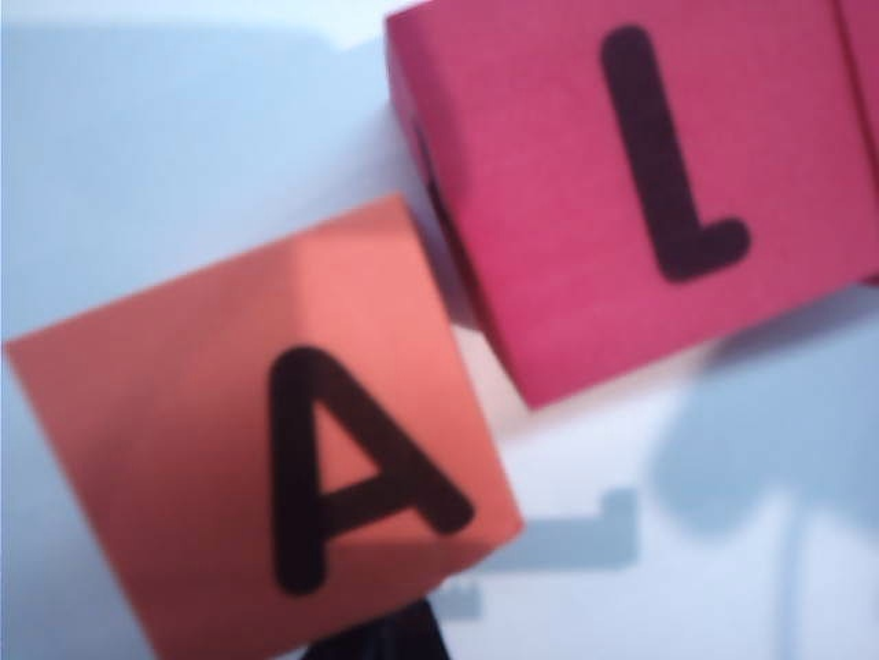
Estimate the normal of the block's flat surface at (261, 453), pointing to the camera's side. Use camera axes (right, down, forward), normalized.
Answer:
x=0.16, y=0.03, z=-0.99
